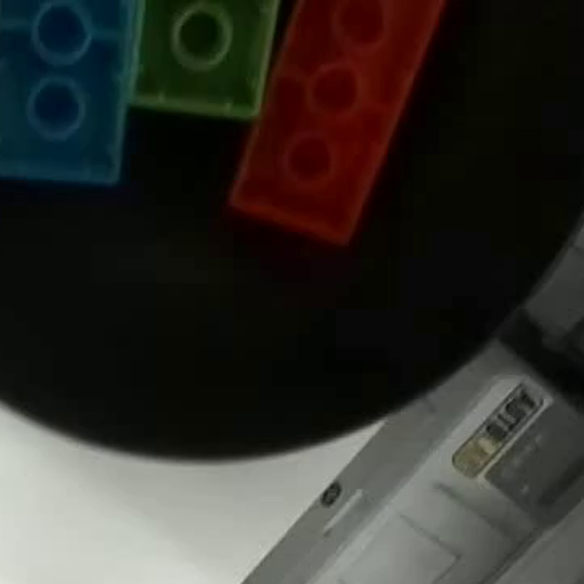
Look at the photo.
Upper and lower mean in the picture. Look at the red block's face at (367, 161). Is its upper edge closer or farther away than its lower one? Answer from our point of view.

closer

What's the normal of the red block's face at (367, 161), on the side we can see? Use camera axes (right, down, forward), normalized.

x=-0.07, y=0.28, z=-0.96

